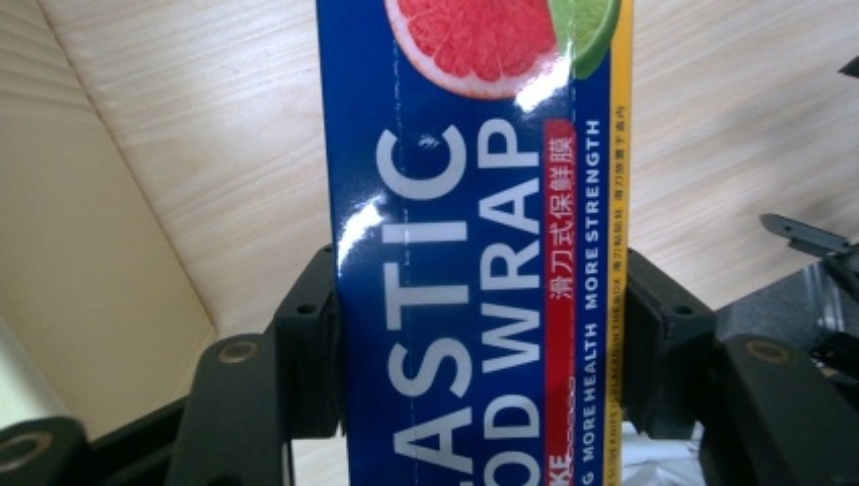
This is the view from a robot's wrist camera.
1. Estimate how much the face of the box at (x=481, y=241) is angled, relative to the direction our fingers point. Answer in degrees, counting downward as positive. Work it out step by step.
Normal (right, down, forward): (0.02, 0.13, -0.99)
Fingers: (0.00, -0.30, 0.95)
Result: -10
